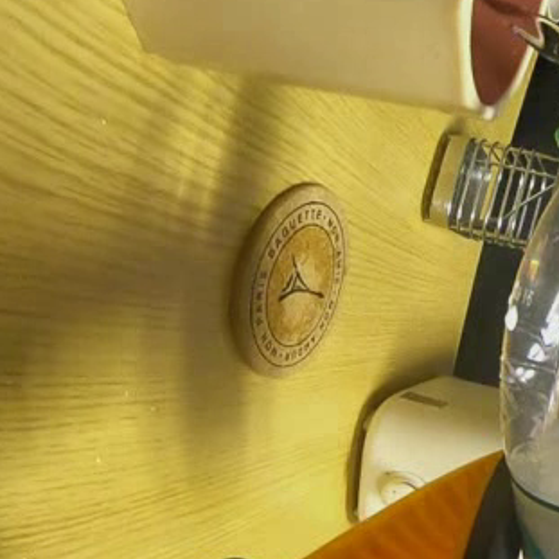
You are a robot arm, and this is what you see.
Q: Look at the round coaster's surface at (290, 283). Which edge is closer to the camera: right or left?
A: The left edge.
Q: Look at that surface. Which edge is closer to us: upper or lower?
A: The upper edge.
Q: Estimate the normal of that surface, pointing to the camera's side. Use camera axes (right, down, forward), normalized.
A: (0.83, 0.19, -0.52)
